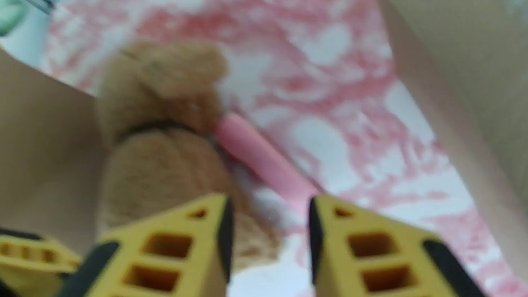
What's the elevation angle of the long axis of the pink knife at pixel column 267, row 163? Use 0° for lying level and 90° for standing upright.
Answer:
4 deg.
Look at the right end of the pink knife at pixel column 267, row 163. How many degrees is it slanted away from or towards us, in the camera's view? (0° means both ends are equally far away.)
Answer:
17 deg towards.
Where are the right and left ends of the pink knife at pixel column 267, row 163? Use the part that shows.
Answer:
column 315, row 206 and column 220, row 118
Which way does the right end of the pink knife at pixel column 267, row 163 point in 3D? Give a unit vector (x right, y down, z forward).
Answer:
x=0.69, y=0.65, z=-0.32
